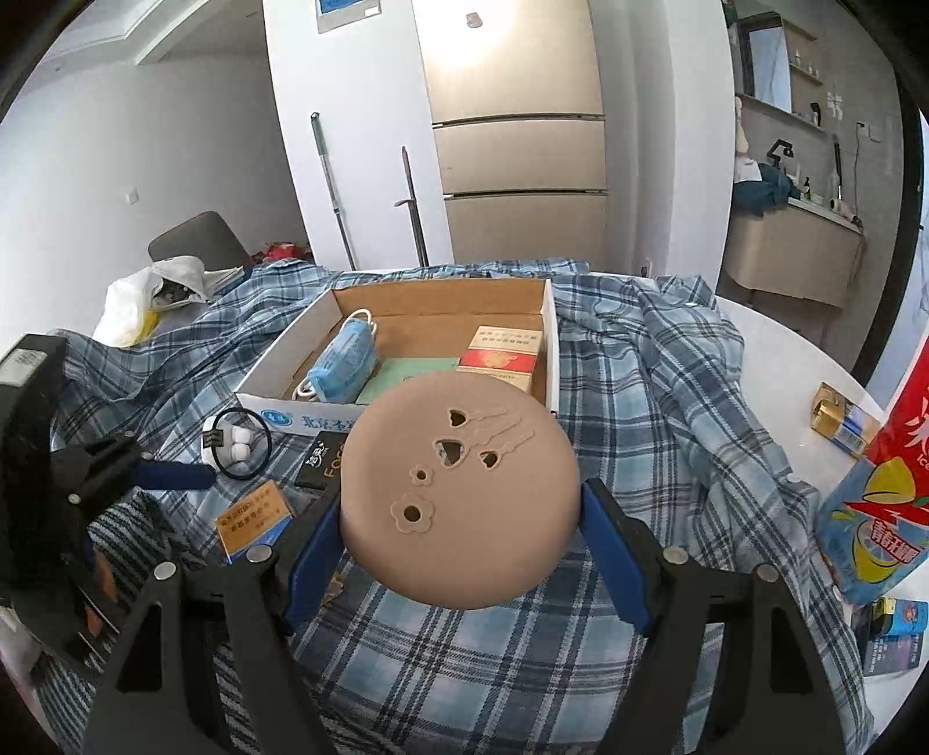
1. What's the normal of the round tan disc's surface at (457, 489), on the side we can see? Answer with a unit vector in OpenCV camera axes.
[0.06, -0.58, -0.81]
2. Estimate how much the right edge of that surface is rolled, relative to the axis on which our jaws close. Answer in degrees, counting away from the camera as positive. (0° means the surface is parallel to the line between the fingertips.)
3
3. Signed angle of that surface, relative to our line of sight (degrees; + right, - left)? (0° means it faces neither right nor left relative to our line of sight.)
2
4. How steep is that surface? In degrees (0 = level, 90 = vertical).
17 degrees
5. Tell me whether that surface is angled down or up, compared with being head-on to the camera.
Up
